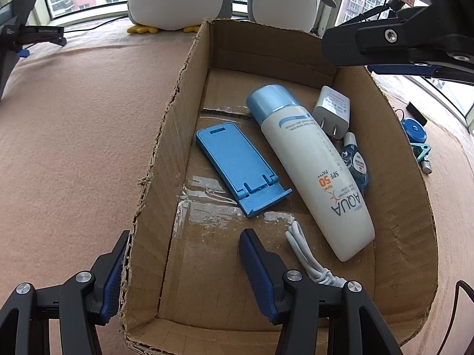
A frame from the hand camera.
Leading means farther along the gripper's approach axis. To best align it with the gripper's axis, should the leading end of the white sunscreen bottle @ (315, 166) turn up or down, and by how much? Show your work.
Ends: upper (258, 87); lower (359, 253)
Axis, lower to upper (right, down, forward): (-0.42, -0.84, 0.35)
Fingers: (-0.23, -0.26, 0.94)
Result: Turn it down by 47 degrees
